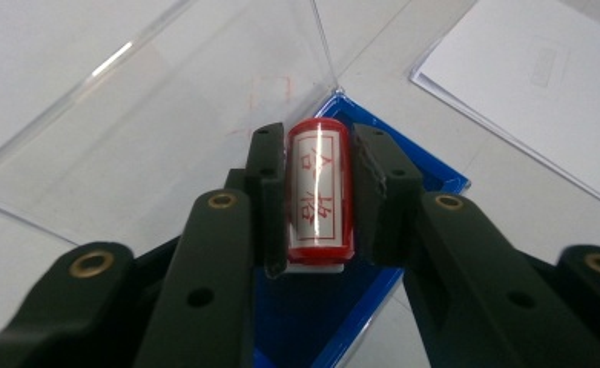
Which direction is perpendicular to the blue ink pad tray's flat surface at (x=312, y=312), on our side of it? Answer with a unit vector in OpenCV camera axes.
(-0.02, -0.32, -0.95)
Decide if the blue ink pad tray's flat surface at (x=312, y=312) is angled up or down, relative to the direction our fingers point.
Up.
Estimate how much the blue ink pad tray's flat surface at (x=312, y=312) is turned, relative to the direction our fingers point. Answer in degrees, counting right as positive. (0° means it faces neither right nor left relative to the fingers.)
-3
